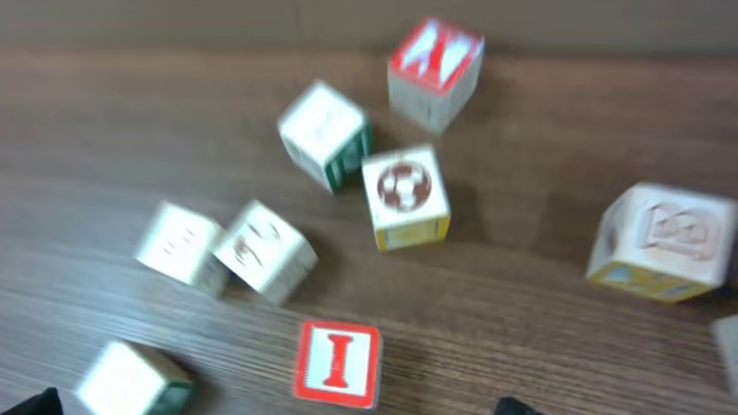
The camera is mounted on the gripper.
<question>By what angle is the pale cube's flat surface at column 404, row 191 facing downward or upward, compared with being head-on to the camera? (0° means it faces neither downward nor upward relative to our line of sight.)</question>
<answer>upward by 22 deg</answer>
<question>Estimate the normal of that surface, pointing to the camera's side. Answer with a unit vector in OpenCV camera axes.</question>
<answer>[-0.15, -0.34, -0.93]</answer>
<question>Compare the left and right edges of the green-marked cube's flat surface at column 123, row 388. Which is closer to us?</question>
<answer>the right edge</answer>
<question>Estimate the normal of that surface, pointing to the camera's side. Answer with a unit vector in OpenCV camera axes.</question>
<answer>[-0.09, -0.36, -0.93]</answer>
